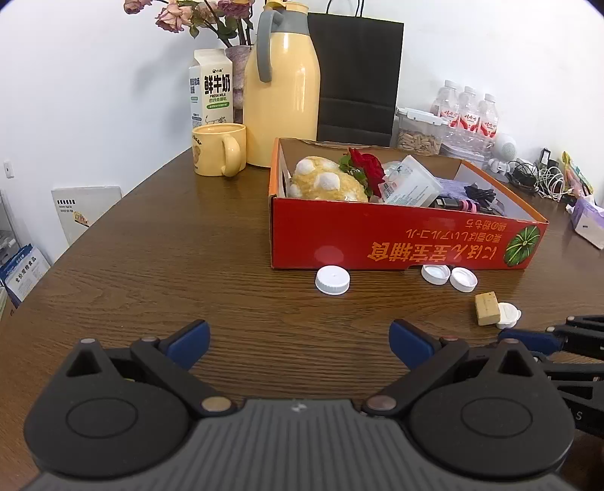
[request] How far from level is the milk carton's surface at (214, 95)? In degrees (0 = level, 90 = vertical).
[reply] 89 degrees
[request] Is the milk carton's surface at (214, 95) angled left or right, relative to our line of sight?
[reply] Right
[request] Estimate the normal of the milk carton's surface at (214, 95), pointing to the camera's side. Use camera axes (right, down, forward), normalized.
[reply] x=0.64, y=0.45, z=-0.62
